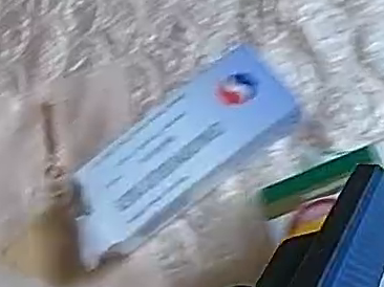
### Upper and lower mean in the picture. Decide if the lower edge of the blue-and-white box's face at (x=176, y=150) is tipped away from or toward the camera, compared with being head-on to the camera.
Toward the camera.

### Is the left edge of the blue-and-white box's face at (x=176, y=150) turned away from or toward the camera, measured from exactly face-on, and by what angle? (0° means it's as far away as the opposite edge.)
Away from the camera by 17°.

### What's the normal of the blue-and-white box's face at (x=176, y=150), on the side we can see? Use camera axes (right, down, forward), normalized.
[-0.23, -0.48, -0.85]

